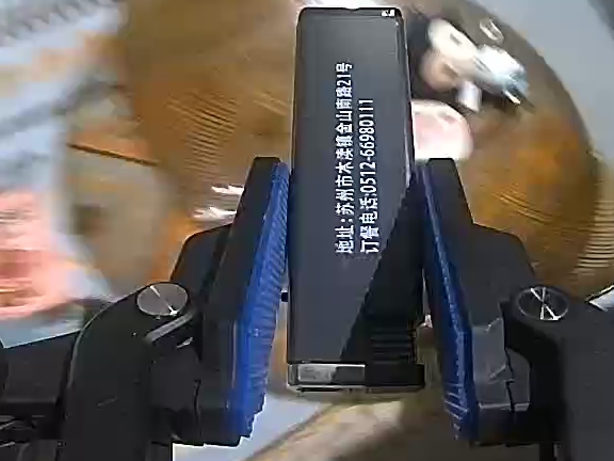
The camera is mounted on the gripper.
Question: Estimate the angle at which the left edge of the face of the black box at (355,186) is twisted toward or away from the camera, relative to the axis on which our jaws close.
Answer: 0°

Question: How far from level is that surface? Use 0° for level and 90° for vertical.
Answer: 11°

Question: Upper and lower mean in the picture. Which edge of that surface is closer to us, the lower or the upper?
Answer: The lower edge

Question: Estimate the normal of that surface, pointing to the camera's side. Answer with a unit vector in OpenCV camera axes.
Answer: [-0.04, -0.34, -0.94]

